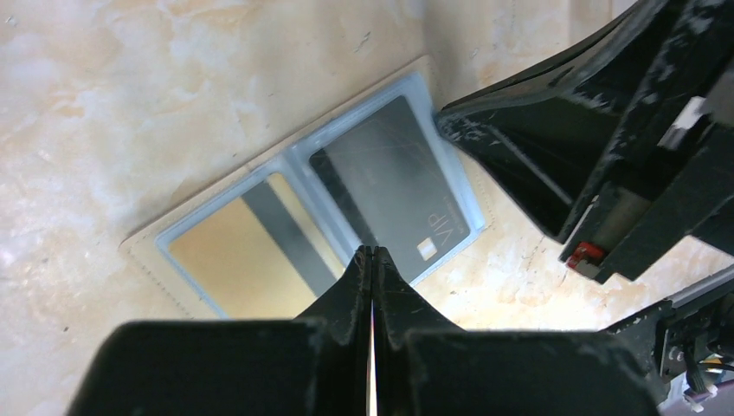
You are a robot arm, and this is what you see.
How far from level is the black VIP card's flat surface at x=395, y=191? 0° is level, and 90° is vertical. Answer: 3°
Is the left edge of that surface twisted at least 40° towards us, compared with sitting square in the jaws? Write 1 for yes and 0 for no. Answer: 0
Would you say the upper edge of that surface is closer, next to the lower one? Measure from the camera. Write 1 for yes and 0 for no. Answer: 1
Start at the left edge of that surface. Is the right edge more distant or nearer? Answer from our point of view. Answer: more distant
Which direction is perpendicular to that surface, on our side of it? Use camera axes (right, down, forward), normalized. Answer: (0.35, 0.27, -0.90)
